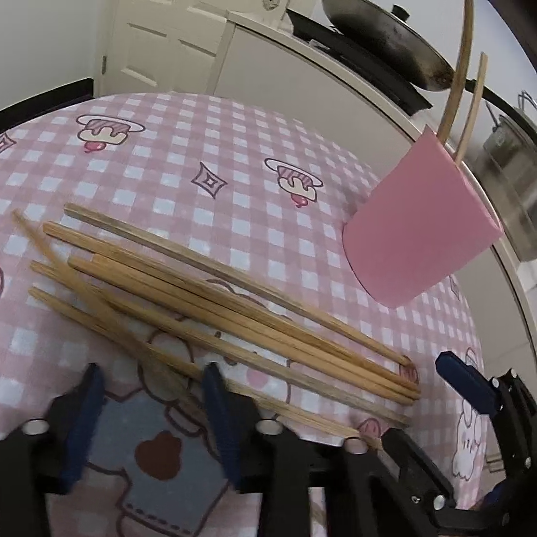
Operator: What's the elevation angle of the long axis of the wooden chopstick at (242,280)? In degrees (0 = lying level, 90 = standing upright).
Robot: 0°
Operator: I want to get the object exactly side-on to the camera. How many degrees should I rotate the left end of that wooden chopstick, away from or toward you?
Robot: turn it away from me by 19°
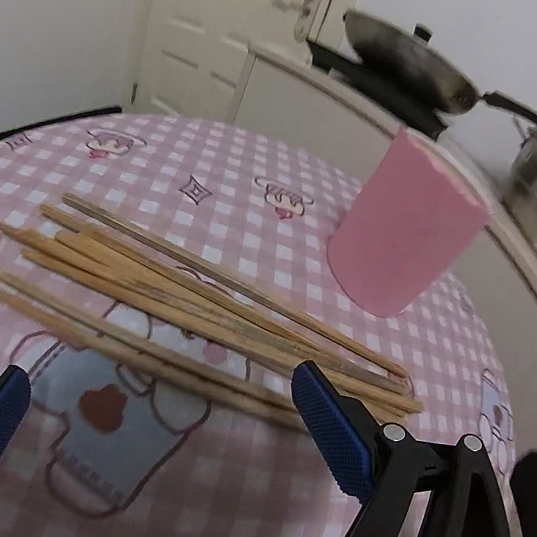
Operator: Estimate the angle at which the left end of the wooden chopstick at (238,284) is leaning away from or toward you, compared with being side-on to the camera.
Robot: toward me by 5°
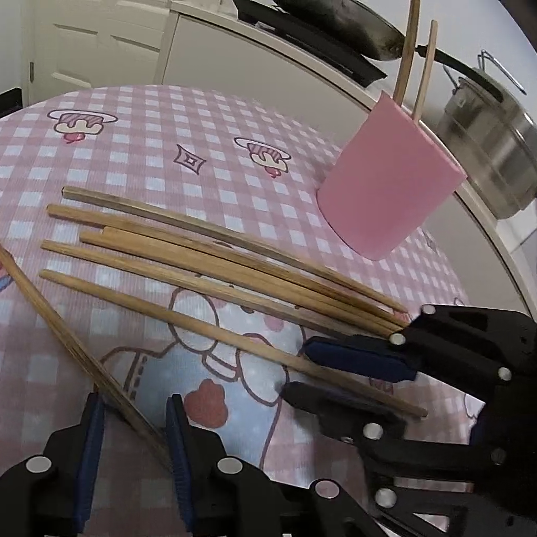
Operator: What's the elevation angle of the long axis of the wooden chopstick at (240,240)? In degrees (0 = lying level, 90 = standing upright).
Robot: 0°
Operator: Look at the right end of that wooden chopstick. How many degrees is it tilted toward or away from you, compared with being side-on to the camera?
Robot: away from me by 24°
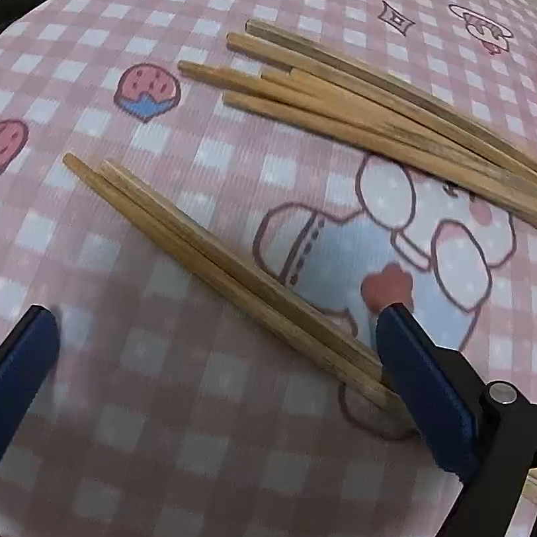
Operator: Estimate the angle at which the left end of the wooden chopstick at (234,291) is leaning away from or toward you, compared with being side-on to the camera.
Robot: away from me by 7°
